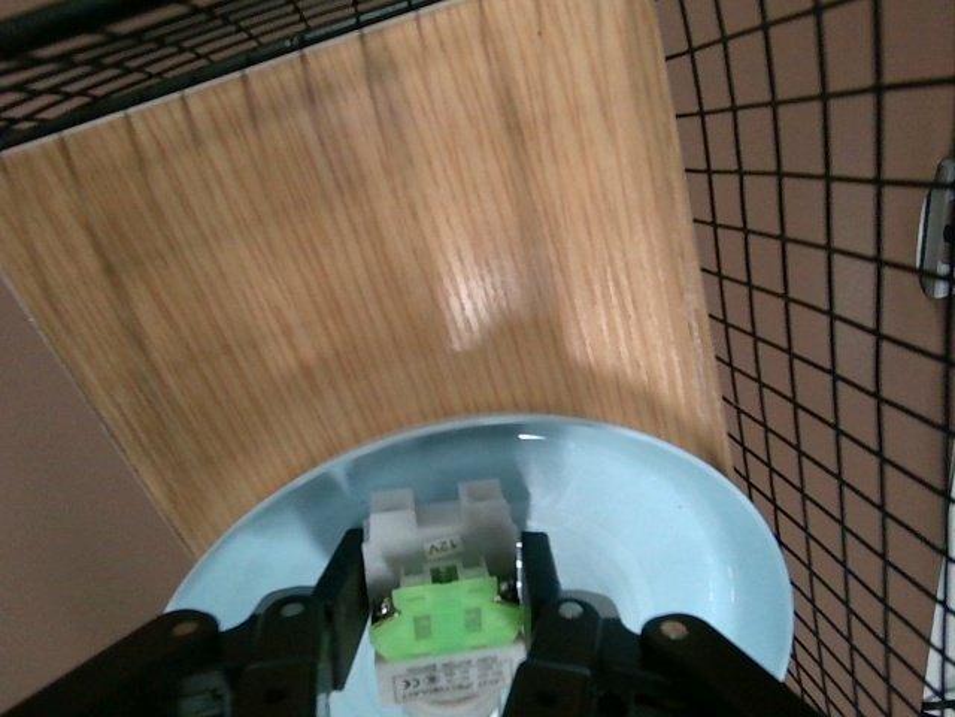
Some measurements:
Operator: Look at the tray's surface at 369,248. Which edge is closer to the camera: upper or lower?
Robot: the upper edge
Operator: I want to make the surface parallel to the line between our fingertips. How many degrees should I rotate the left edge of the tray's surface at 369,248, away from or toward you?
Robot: turn it away from me by 9°
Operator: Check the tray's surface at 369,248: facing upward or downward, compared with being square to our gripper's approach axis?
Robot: downward
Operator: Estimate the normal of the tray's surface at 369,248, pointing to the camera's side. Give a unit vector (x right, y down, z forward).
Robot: x=0.15, y=0.32, z=-0.94
